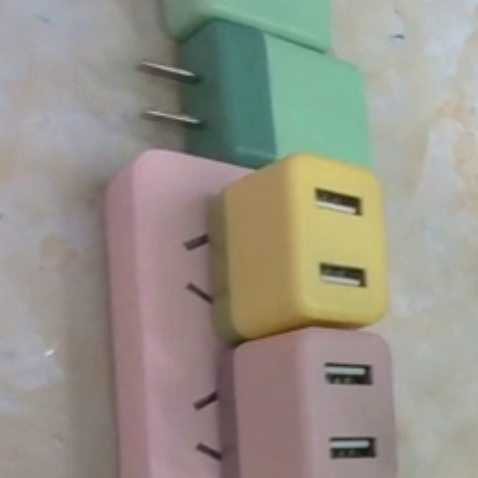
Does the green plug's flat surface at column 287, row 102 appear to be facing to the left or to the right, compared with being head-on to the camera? Right
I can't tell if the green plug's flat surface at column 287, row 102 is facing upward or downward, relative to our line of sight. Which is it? Up
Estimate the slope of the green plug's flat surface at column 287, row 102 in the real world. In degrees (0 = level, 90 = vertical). 3 deg
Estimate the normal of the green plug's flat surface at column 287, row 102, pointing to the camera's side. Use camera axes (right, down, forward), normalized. [0.44, -0.25, -0.86]
